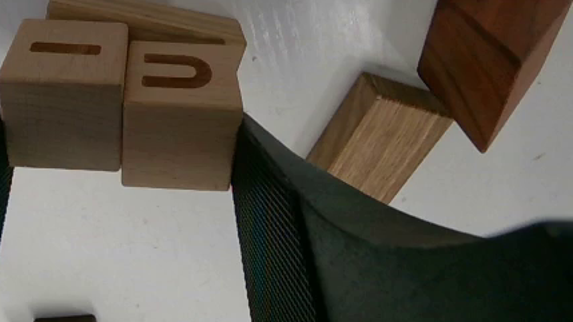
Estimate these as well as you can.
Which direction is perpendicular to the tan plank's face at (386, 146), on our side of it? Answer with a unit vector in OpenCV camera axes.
x=0.20, y=0.66, z=-0.73
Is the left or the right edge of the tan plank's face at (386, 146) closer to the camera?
left
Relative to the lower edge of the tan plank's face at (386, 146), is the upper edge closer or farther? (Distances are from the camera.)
closer
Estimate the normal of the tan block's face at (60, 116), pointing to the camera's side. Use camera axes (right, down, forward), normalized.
x=0.19, y=0.70, z=-0.69
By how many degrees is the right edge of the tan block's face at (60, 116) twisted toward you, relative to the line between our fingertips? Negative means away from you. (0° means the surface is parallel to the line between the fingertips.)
0
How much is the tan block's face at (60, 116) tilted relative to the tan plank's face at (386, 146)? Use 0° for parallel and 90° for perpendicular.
3°
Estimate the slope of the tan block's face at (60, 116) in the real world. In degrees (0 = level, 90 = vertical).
3°
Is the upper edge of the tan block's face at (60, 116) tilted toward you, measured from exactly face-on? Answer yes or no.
yes
